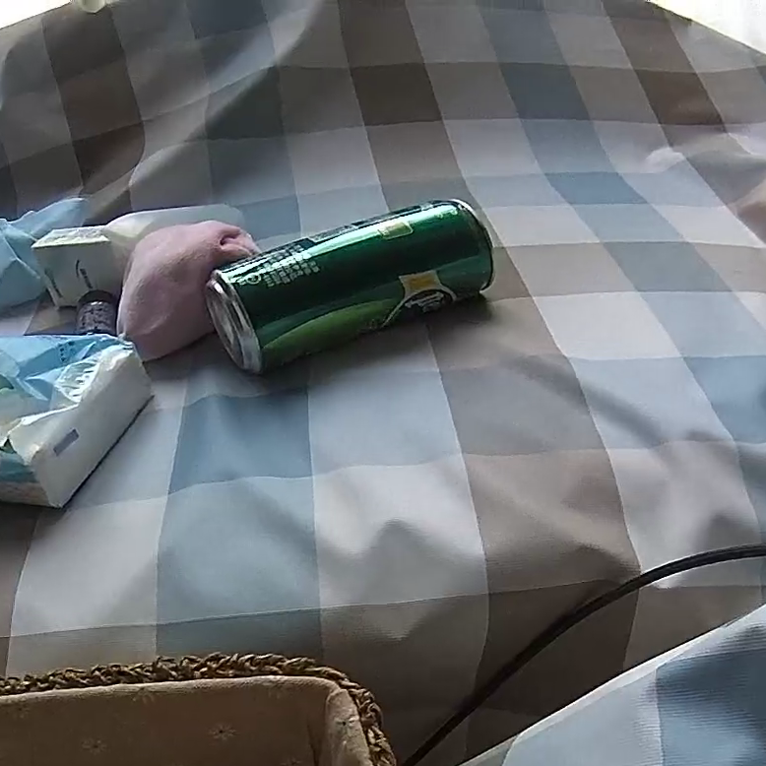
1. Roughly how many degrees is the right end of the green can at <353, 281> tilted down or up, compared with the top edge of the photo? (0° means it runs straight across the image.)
Up by 20°.
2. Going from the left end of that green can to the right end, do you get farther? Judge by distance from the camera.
Yes.
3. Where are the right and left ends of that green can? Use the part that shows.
<490, 236> and <217, 334>
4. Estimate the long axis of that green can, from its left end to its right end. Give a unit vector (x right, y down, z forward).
(0.86, -0.37, 0.36)
